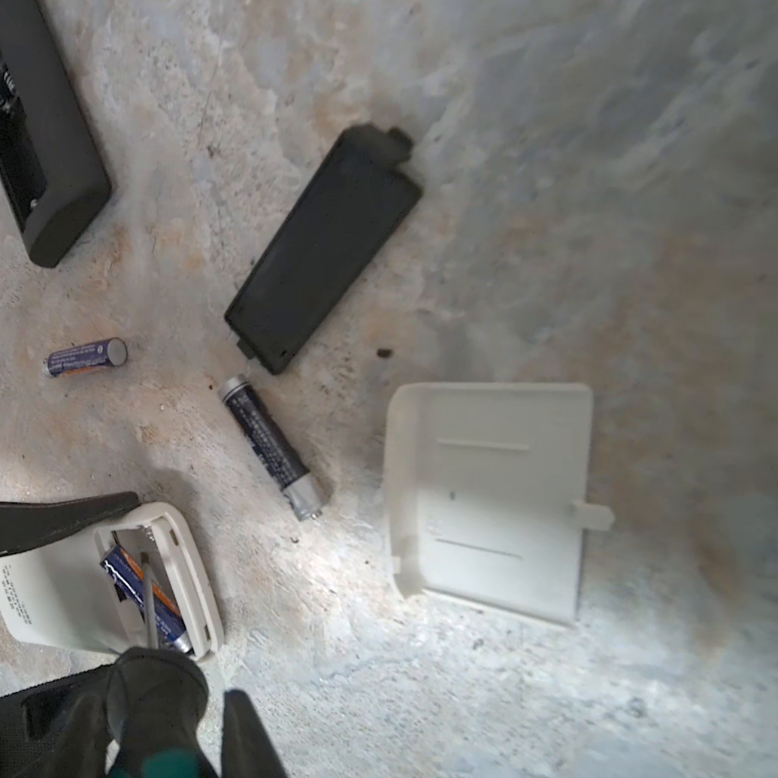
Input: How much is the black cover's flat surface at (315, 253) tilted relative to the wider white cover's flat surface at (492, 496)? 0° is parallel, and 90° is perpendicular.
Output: 2 degrees
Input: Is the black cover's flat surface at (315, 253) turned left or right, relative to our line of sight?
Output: left
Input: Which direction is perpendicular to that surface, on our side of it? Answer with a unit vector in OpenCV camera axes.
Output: [-0.34, 0.15, -0.93]
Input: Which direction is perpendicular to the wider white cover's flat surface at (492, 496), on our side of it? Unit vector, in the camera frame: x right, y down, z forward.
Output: [-0.32, 0.13, -0.94]
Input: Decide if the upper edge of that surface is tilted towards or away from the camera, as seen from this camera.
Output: towards the camera
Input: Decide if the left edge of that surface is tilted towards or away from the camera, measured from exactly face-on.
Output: away from the camera
